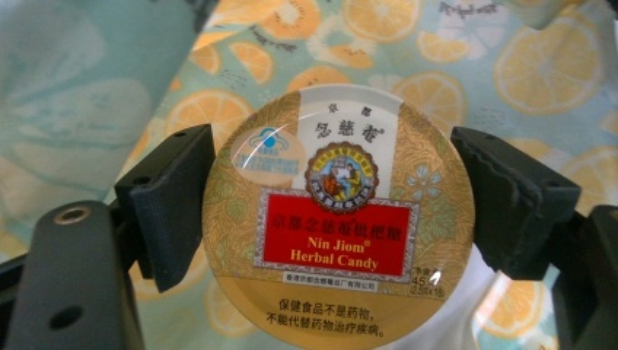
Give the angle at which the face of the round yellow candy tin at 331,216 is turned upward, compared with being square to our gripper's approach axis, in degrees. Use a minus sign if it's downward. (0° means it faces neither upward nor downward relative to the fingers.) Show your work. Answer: Normal (right, down, forward): (-0.05, 0.08, -1.00)
Fingers: (0.00, -0.30, 0.95)
Result: 13
